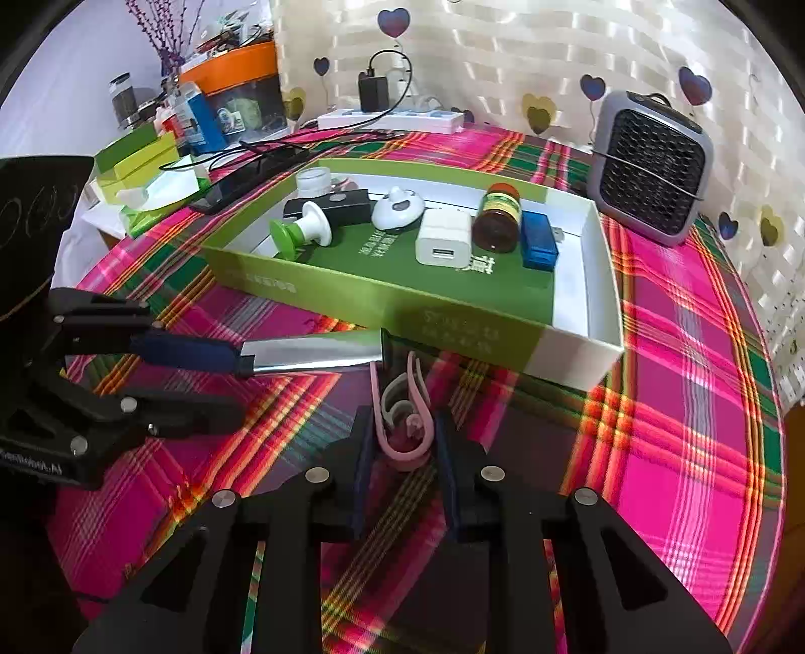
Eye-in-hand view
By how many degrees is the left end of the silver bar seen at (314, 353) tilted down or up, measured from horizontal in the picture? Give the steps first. Ends: left (241, 359); right (389, 347)
Result: 5 degrees down.
